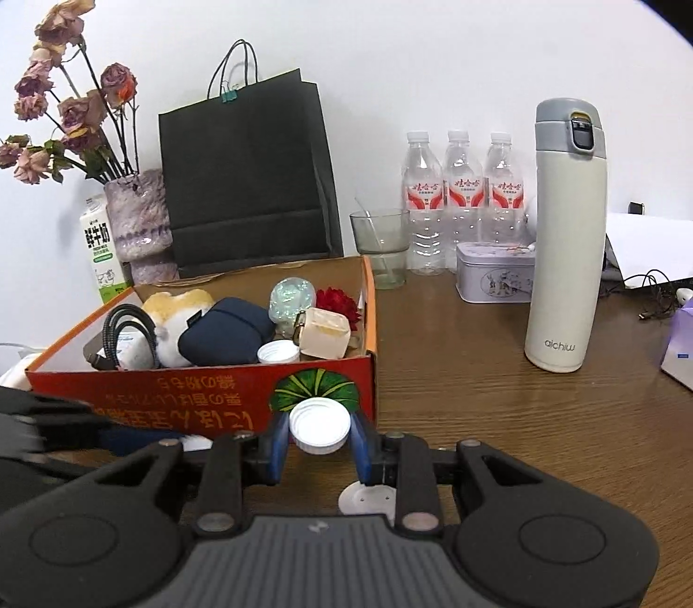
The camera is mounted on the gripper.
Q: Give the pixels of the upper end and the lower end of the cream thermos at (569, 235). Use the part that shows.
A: (563, 97) and (550, 372)
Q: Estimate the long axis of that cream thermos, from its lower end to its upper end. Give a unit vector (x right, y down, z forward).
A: (-0.12, -0.91, -0.39)
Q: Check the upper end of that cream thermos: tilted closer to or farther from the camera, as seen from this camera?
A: closer to the camera
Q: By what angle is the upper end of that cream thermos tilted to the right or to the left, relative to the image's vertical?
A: to the right by 3 deg
